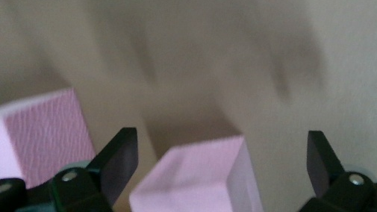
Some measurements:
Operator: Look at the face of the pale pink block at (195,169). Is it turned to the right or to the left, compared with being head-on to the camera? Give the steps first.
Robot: Normal (right, down, forward): x=-0.25, y=-0.94, z=-0.24
Result: to the left
